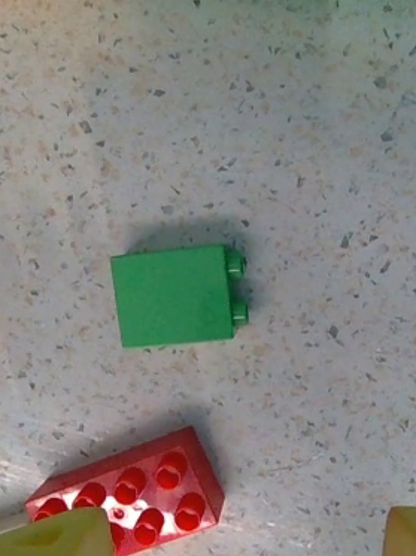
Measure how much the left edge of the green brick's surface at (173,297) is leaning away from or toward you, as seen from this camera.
12 degrees away.
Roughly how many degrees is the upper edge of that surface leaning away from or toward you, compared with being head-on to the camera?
7 degrees toward.
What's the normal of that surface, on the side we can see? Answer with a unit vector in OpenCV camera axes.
x=-0.15, y=0.08, z=-0.99
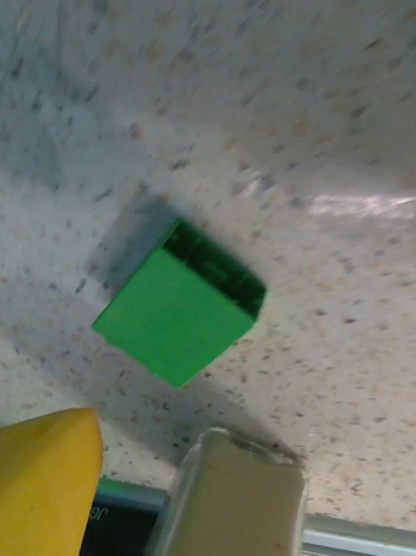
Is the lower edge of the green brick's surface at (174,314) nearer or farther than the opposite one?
Farther.
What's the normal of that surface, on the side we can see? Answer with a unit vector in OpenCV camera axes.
x=-0.29, y=0.52, z=-0.80
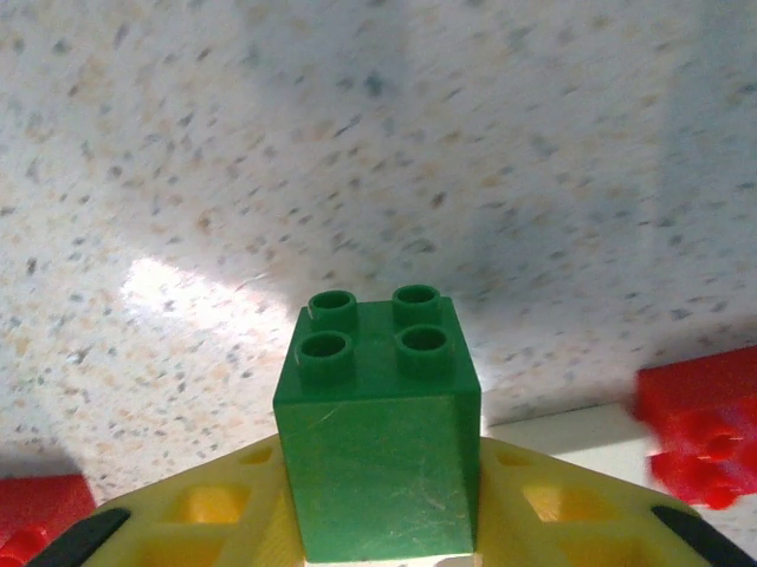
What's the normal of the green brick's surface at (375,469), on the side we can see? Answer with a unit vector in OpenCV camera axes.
x=0.02, y=0.38, z=-0.92
